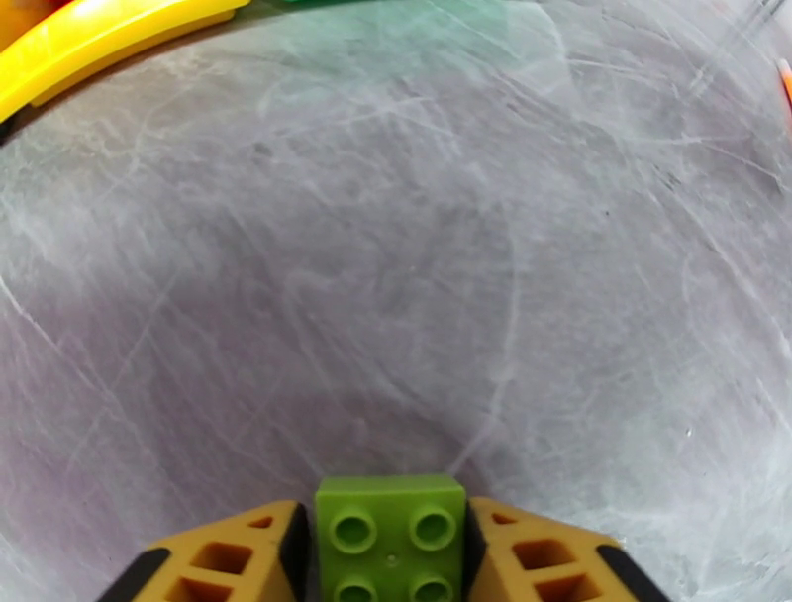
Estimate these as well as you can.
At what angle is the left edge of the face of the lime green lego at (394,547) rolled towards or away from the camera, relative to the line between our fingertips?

away by 1 degree

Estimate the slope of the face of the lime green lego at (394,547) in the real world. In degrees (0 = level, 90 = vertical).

4 degrees

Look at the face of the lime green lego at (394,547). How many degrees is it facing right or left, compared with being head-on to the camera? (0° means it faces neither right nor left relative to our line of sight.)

right by 1 degree

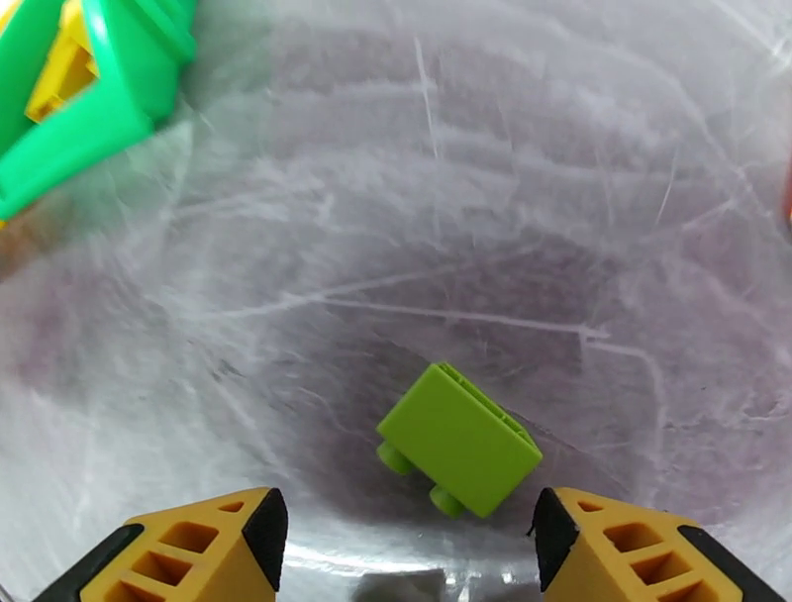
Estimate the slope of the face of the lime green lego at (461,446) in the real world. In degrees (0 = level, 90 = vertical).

1 degree

